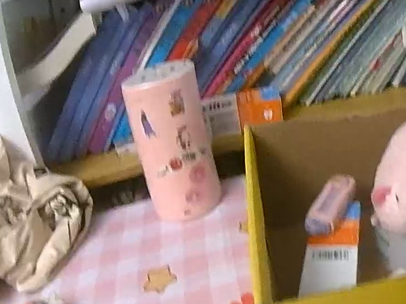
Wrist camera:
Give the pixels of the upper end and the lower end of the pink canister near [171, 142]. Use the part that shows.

[152, 66] and [195, 217]

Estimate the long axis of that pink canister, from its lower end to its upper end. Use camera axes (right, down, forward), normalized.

[-0.26, -0.88, -0.41]

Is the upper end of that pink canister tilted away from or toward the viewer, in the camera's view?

toward

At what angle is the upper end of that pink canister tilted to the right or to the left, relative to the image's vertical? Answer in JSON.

{"direction": "left", "degrees": 16}

